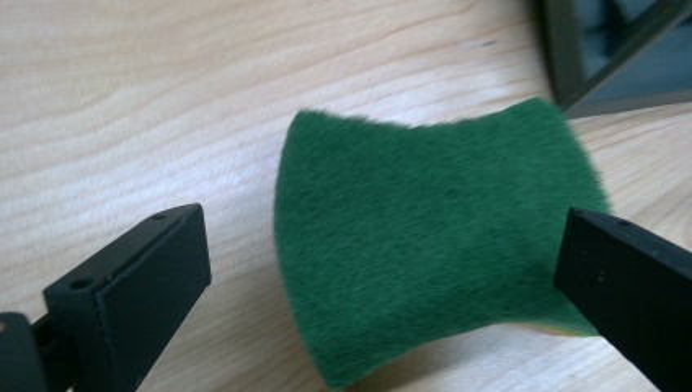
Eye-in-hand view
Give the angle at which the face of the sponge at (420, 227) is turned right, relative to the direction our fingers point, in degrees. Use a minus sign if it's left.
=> 7
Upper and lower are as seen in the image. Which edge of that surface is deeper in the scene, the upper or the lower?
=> the upper edge
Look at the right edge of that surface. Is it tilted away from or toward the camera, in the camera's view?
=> away from the camera
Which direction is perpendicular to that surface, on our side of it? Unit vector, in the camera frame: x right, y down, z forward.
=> x=0.09, y=-0.30, z=-0.95
